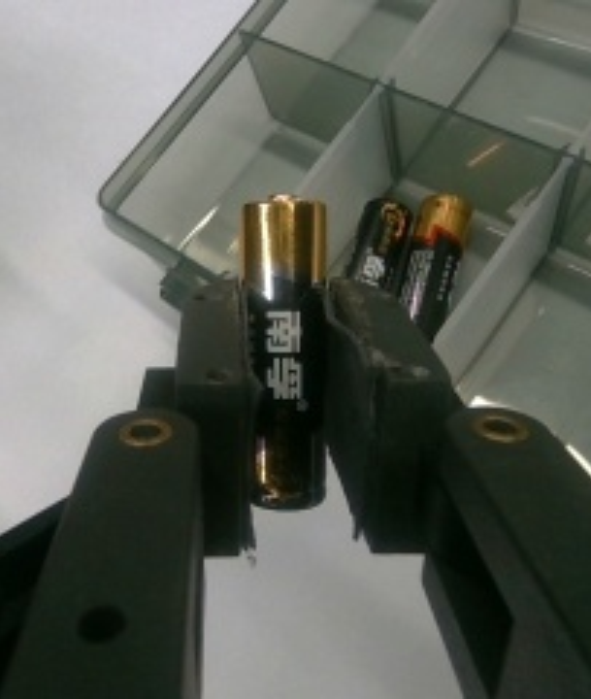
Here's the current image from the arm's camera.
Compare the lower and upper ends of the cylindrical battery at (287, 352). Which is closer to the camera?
the upper end
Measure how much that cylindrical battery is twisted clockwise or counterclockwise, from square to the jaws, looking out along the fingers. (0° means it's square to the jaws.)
counterclockwise by 2 deg
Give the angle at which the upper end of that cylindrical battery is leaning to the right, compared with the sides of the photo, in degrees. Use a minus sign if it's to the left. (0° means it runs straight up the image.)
-1
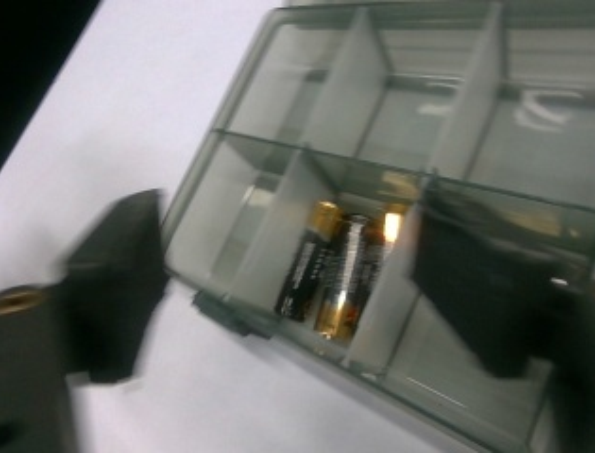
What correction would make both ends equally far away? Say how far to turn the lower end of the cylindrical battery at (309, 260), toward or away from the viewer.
turn it away from the viewer by 5 deg
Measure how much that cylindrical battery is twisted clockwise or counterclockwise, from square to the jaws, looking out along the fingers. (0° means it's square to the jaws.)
clockwise by 22 deg
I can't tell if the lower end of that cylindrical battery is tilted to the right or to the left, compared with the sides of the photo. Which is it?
to the left
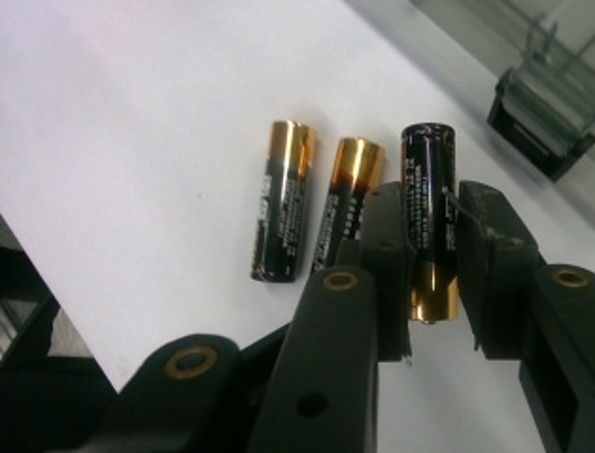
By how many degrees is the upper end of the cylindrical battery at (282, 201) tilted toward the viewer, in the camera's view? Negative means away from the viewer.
-4
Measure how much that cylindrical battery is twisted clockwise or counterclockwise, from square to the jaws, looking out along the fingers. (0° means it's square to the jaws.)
clockwise by 8 deg
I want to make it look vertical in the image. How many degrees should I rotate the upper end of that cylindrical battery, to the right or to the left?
turn it to the left by 8 deg
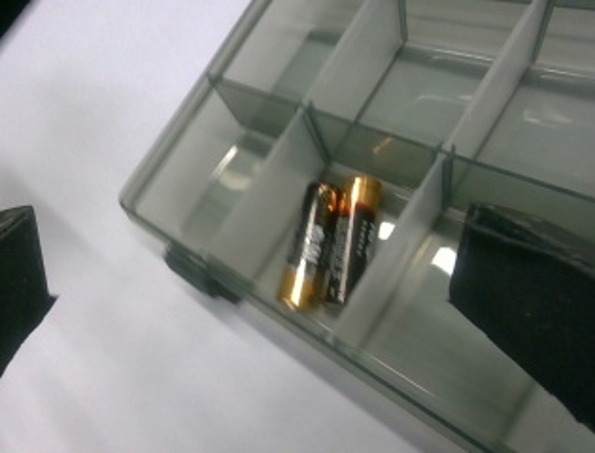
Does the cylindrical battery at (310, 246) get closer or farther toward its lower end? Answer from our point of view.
closer
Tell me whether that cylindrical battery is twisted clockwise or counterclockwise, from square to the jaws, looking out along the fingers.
clockwise
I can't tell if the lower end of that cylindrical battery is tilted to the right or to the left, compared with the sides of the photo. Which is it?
to the left
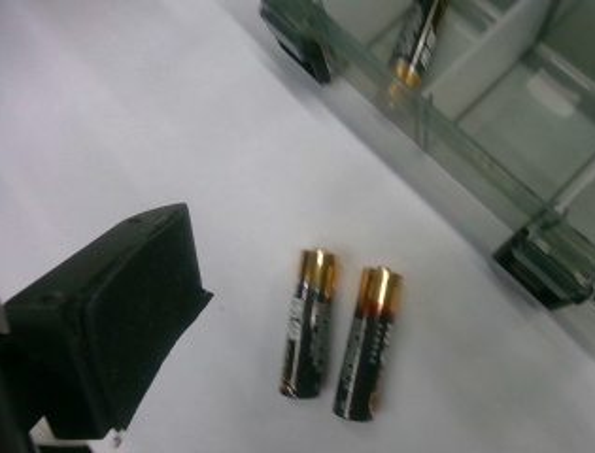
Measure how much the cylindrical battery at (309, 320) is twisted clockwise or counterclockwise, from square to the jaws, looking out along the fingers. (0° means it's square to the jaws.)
clockwise by 8 deg
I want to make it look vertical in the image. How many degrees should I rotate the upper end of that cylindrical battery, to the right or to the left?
turn it to the left by 8 deg
